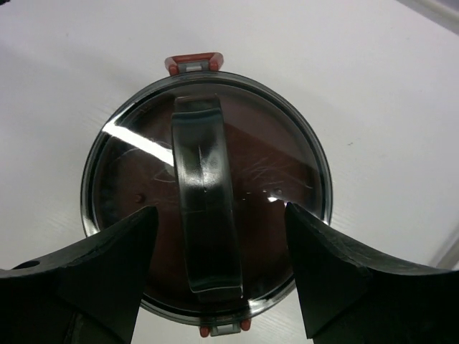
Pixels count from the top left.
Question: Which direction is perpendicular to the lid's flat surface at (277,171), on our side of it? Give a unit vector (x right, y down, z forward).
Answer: x=0.04, y=-0.05, z=-1.00

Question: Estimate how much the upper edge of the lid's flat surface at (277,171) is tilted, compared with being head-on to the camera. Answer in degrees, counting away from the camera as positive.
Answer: 3

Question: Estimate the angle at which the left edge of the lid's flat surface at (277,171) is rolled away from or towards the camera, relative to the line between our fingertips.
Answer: Towards by 3°.

